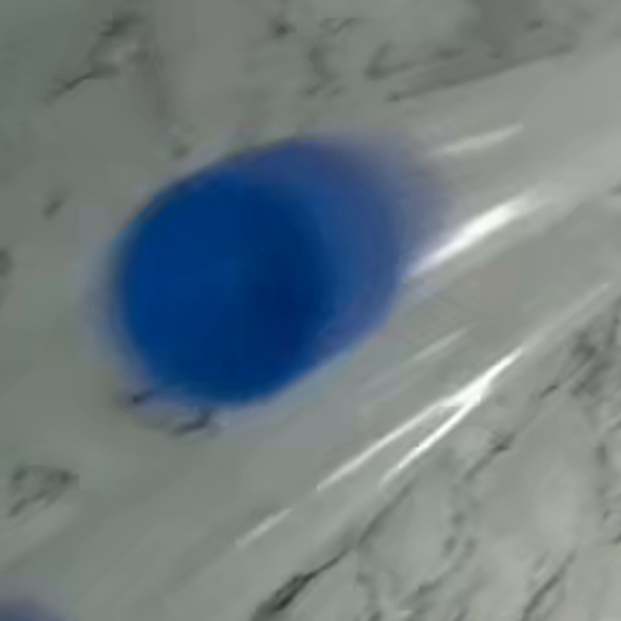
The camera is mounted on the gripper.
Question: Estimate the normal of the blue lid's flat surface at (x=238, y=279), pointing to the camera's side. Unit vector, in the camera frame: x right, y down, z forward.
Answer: (-0.36, 0.22, -0.91)

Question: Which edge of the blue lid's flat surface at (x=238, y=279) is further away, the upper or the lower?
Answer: The lower edge.

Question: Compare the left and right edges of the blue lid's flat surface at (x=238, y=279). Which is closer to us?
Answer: The right edge.

